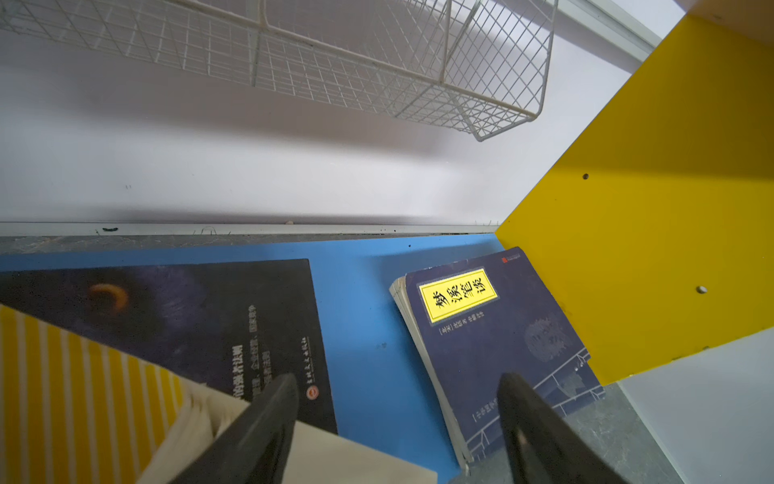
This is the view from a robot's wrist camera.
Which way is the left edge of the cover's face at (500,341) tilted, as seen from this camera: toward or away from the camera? toward
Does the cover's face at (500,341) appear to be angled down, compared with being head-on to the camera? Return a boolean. false
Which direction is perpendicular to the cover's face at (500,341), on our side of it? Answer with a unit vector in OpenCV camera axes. (0.36, -0.54, -0.76)
